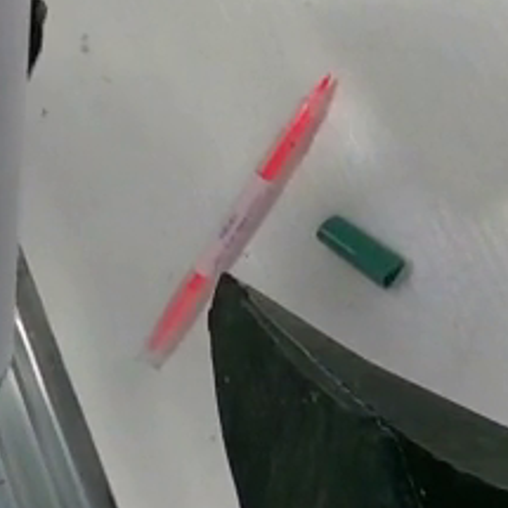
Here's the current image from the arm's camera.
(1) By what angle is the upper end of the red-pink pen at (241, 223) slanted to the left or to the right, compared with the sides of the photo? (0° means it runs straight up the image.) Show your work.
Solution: Ends: upper (334, 78); lower (149, 363)
Result: 33 degrees to the right
